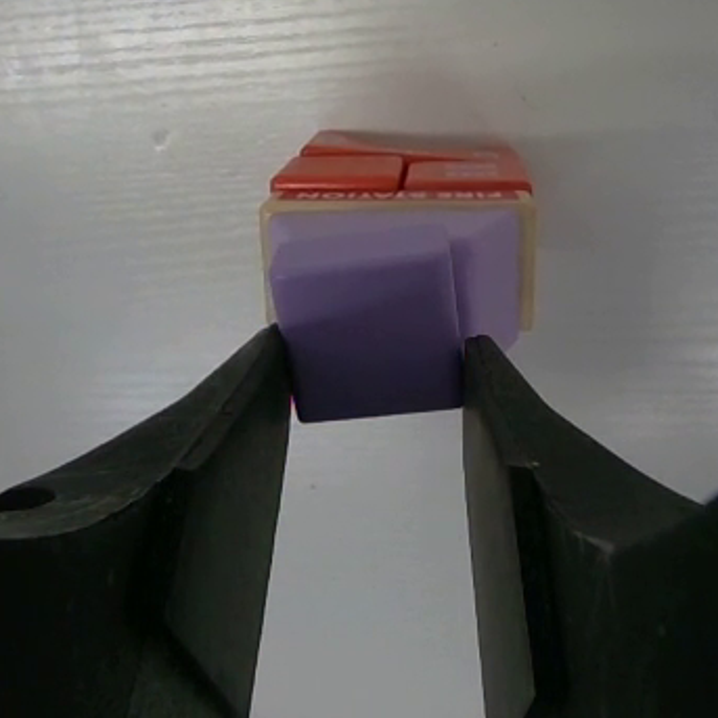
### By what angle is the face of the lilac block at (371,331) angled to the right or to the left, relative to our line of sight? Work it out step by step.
Normal (right, down, forward): (0.05, 0.46, -0.89)
Result: Right by 4°.

